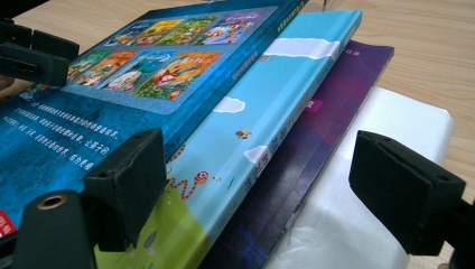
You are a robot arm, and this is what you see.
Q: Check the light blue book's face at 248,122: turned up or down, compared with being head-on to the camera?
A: up
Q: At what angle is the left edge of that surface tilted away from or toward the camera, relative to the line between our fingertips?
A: 16° away from the camera
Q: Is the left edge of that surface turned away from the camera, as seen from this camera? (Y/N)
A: Y
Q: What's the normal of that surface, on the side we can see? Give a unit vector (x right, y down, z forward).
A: x=-0.27, y=-0.68, z=-0.68
